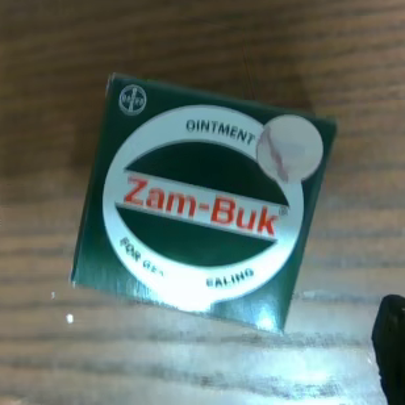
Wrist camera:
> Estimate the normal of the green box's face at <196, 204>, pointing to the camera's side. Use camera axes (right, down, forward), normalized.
[0.02, 0.17, -0.99]
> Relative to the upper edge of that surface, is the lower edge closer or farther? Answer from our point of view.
Farther.
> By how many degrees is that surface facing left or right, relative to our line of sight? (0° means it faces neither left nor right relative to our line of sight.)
0°.
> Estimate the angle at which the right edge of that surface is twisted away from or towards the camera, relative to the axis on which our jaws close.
Towards by 5°.
